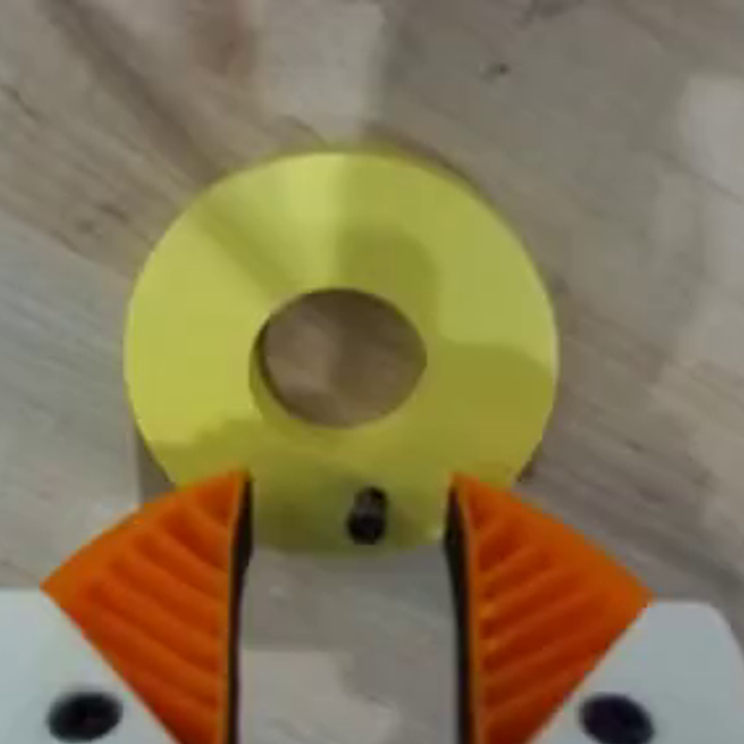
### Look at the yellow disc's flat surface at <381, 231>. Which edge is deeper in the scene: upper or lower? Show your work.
Normal (right, down, forward): (0.00, 0.36, -0.93)
Result: The lower edge

